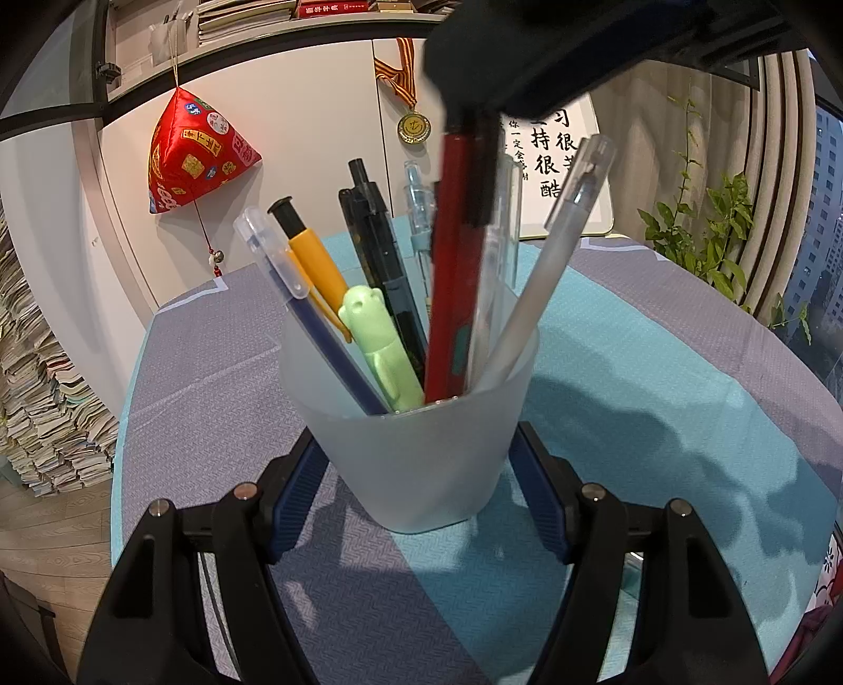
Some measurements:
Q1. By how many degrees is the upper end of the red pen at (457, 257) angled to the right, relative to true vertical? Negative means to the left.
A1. 7

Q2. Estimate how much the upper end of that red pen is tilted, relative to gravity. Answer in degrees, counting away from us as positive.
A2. 9

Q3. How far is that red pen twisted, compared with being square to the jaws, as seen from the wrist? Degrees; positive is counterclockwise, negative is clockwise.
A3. -3

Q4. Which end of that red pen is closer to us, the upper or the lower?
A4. the upper end

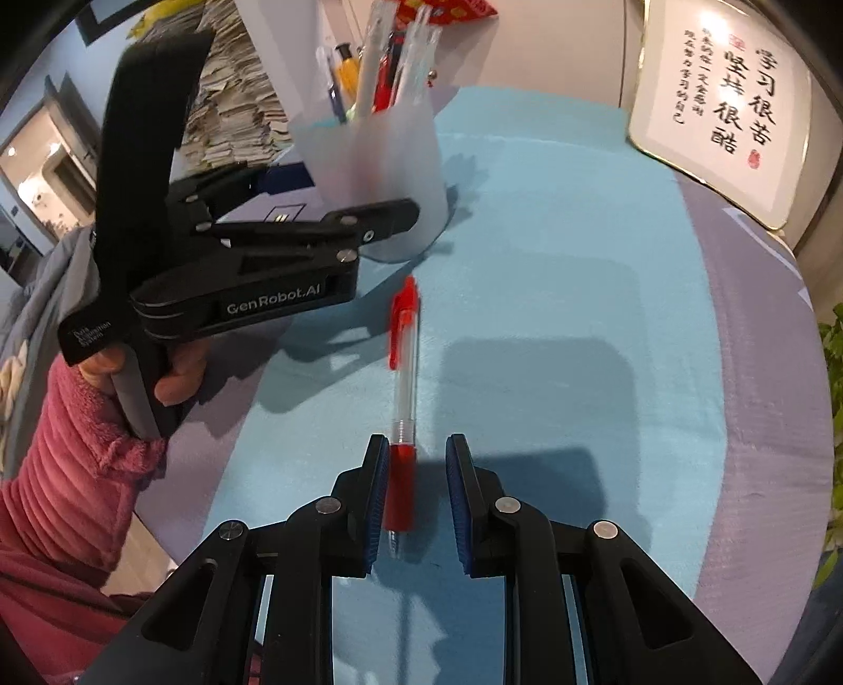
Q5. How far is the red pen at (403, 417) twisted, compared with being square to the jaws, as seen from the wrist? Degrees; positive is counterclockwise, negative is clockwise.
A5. -1

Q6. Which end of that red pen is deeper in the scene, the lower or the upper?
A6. the upper end

